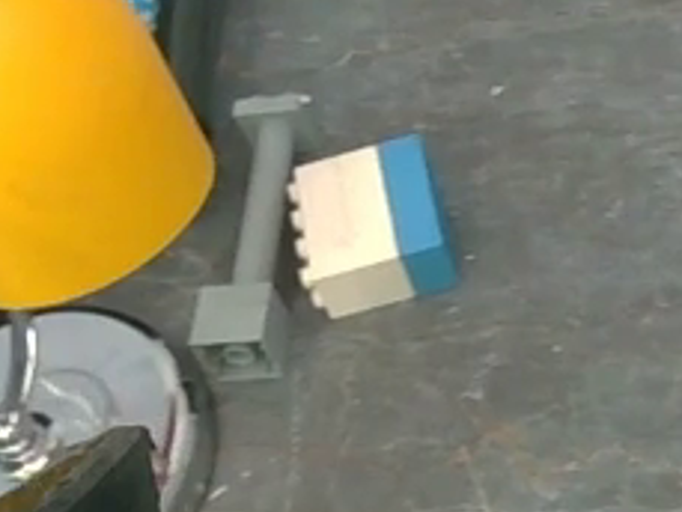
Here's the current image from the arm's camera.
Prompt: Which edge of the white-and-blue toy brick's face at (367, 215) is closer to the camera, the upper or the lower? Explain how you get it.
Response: Normal (right, down, forward): (-0.27, -0.54, -0.80)
Result: Lower

